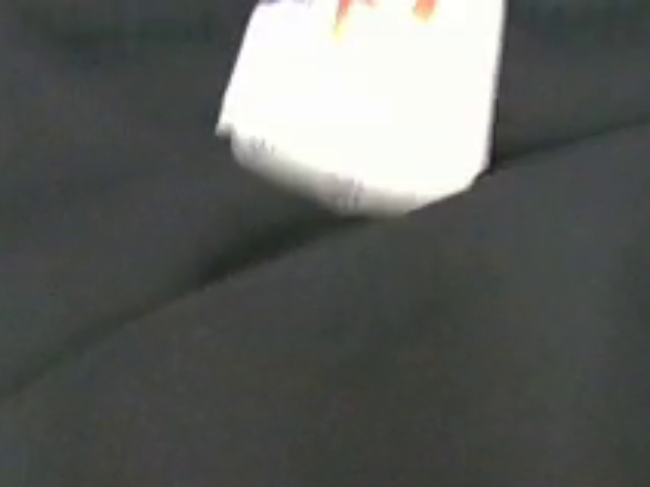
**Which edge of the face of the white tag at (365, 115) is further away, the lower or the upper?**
upper

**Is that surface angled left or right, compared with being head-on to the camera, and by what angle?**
left by 1 degree

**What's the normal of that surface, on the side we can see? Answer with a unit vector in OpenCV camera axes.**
(-0.05, -0.29, -0.96)

